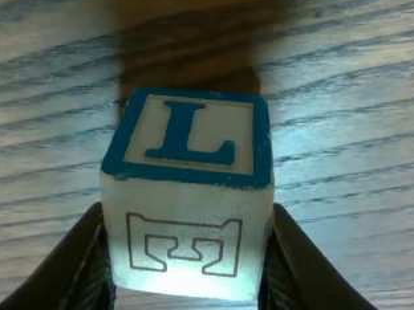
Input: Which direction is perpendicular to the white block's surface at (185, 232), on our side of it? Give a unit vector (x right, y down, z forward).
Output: x=-0.10, y=0.58, z=-0.81
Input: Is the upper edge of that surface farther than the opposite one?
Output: nope
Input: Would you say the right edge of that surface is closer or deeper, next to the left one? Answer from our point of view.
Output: closer
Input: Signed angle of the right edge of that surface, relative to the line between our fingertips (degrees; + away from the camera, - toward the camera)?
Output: -8
